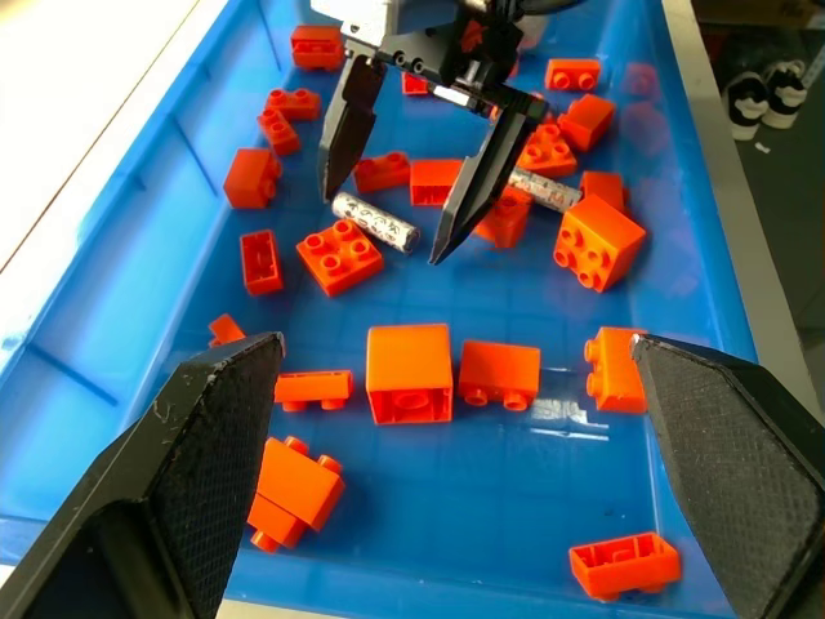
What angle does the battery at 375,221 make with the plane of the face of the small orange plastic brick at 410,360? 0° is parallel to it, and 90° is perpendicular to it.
0 deg

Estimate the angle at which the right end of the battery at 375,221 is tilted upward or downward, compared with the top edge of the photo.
28 deg downward

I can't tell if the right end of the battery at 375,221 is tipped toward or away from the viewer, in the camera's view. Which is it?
Toward the viewer

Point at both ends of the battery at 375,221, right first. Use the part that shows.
417,244 and 333,199

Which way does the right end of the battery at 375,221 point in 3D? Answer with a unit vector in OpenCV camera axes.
x=0.79, y=0.48, z=-0.37

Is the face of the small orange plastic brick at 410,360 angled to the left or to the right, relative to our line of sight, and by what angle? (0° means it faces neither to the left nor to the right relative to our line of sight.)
4 deg to the left

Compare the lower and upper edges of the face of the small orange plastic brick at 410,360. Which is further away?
The upper edge

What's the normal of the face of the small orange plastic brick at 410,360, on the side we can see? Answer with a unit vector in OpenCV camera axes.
x=-0.05, y=-0.56, z=-0.83

